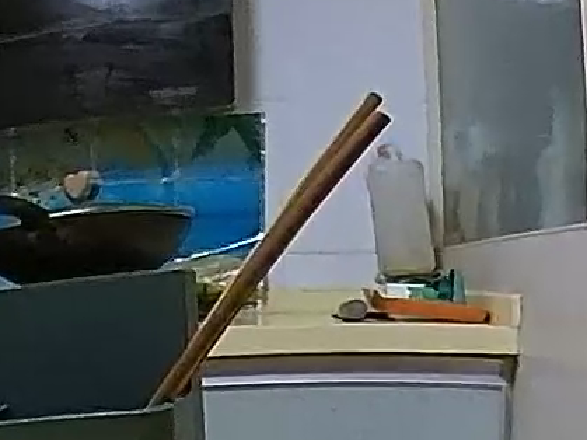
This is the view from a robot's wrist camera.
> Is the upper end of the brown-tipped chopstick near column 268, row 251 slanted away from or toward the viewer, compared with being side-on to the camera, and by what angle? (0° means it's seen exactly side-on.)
Away from the viewer by 19°
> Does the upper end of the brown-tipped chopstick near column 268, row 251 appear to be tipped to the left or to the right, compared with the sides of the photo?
To the right
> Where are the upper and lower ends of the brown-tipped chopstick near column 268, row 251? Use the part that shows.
column 385, row 100 and column 158, row 410
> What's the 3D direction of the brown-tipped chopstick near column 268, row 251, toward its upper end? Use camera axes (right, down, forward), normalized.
[0.53, -0.77, 0.35]
